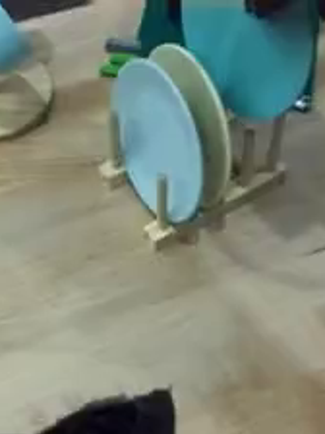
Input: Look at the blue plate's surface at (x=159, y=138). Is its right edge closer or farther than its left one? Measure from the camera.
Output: closer
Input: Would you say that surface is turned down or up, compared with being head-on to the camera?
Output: down
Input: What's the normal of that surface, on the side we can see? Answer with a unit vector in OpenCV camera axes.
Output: [-0.83, 0.29, -0.48]
